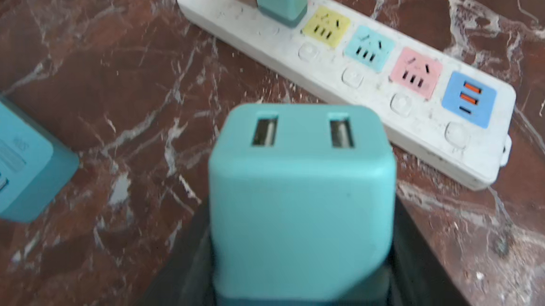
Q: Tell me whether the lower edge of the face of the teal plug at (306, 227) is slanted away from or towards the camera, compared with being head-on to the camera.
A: away
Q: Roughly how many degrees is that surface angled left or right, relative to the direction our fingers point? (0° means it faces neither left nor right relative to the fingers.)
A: 0 degrees
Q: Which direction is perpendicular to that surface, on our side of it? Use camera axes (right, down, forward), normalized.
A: [-0.09, 0.50, -0.86]
